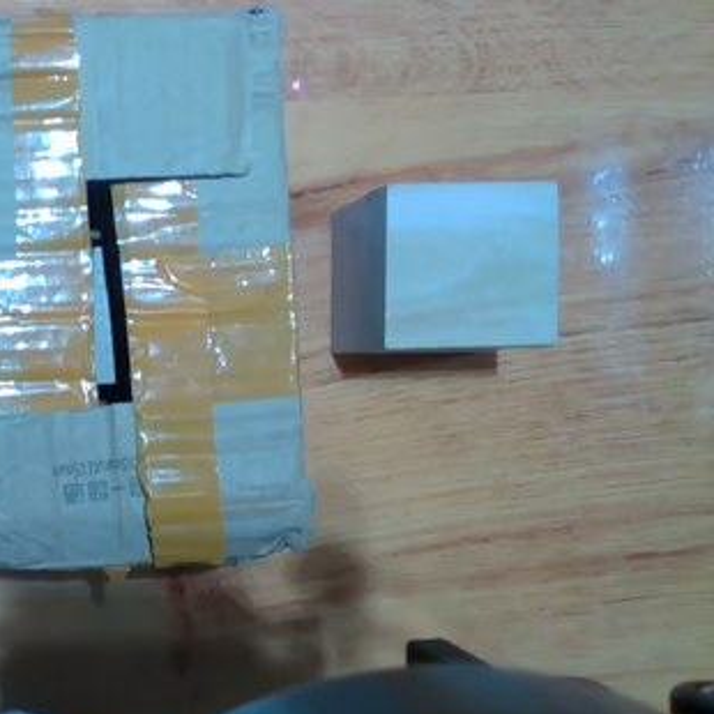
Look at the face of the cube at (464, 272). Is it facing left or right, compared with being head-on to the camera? right
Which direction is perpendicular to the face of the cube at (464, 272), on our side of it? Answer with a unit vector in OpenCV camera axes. [0.35, -0.01, -0.93]
